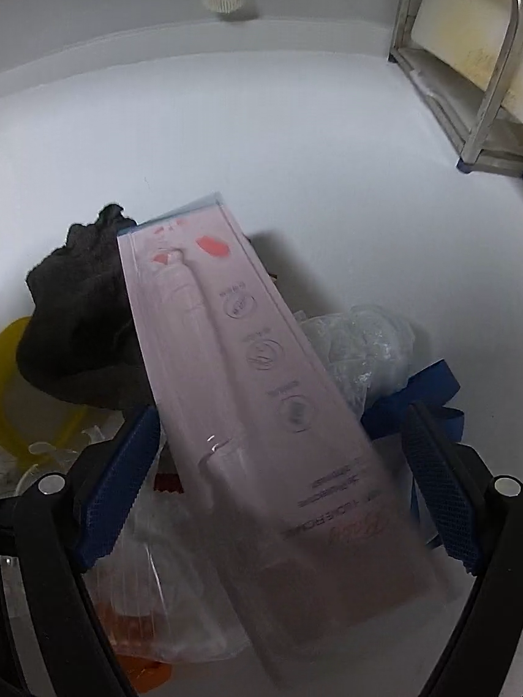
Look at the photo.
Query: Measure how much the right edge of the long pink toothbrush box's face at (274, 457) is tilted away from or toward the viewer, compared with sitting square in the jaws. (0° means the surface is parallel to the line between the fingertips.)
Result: 2 degrees toward the viewer
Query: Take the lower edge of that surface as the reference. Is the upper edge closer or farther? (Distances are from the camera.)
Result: farther
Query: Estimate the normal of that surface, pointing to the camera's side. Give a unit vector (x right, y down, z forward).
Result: x=-0.08, y=-0.46, z=-0.88
